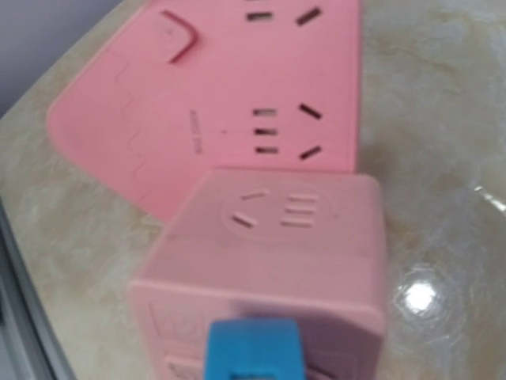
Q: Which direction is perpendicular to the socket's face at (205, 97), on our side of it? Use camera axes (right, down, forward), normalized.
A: [-0.23, 0.46, -0.86]
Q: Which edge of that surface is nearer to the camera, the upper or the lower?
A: The upper edge
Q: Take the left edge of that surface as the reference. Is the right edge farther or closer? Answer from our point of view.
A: Closer
